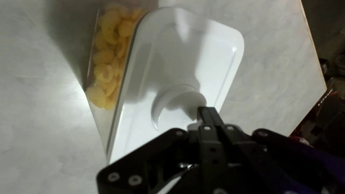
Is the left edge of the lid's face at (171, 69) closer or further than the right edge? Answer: closer
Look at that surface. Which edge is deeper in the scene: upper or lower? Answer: the lower edge
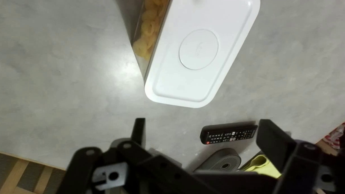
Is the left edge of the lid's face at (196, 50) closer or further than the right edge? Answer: closer
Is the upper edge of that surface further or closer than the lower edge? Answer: closer
